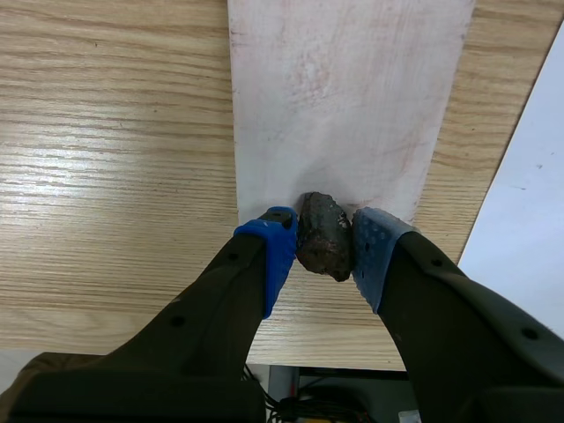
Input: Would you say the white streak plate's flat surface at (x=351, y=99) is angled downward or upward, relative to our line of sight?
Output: down
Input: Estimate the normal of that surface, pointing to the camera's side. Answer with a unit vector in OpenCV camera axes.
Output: (-0.01, 0.58, -0.81)
